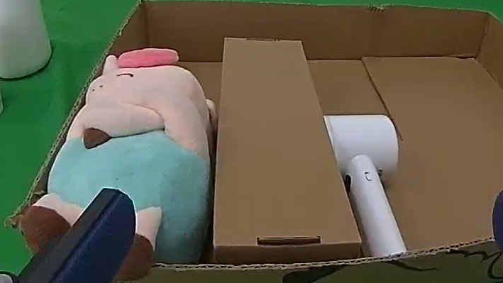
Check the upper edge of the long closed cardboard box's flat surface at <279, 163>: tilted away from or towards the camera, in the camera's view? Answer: Away
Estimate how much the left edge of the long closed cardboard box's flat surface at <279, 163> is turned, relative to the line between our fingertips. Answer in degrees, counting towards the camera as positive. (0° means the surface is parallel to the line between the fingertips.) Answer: 6
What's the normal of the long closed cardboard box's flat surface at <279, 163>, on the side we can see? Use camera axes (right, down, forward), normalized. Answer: x=0.05, y=-0.80, z=-0.60
